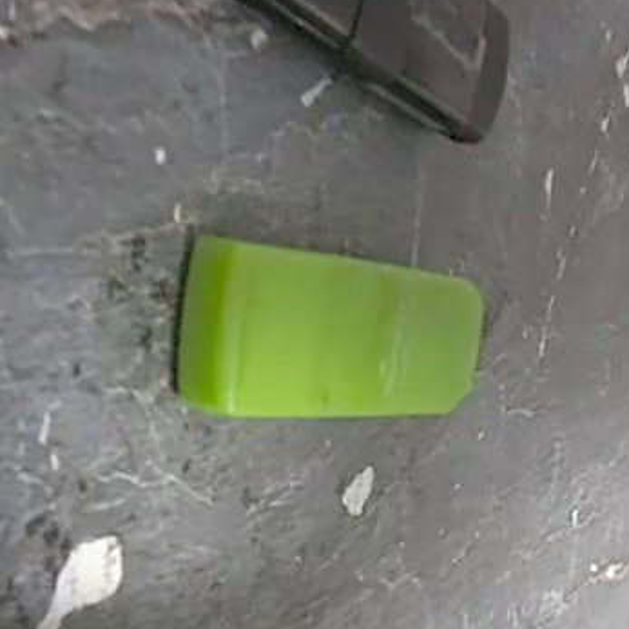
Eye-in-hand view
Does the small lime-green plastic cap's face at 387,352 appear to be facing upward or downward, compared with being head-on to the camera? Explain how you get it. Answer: Normal (right, down, forward): x=0.81, y=0.14, z=-0.57
Result: Downward.
